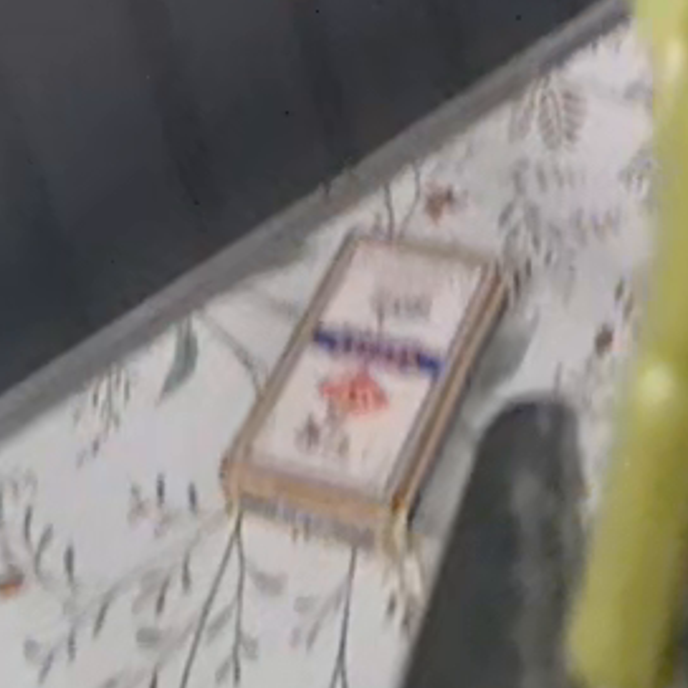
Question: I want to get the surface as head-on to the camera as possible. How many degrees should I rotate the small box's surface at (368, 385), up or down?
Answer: turn it 38° down

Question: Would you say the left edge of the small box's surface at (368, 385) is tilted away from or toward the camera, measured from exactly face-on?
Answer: away

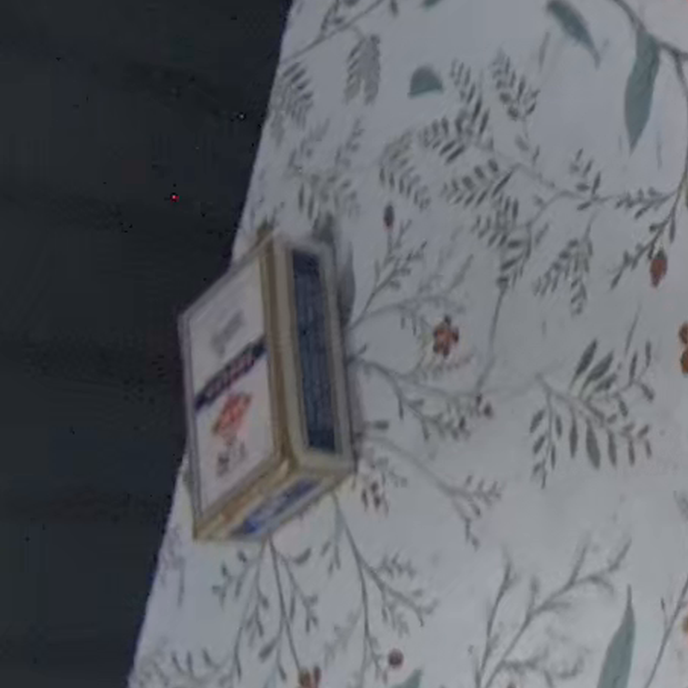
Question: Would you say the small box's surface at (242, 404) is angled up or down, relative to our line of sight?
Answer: up

